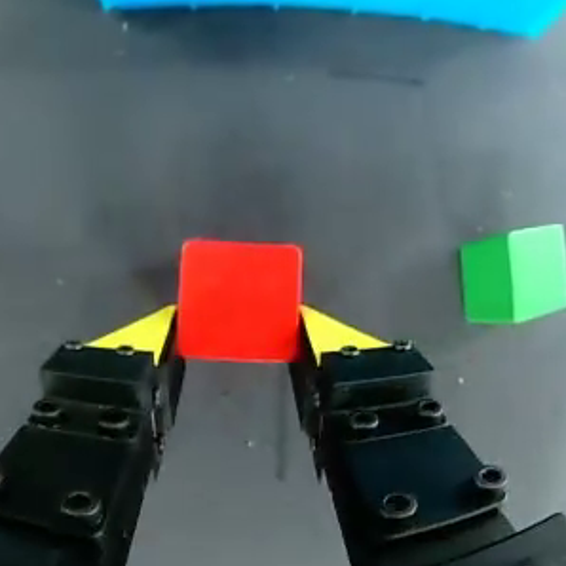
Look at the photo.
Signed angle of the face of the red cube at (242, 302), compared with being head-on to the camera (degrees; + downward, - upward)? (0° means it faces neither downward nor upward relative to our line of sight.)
11

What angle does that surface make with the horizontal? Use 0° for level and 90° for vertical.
9°

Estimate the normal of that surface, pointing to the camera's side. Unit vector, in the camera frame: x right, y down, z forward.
[0.10, 0.14, -0.99]

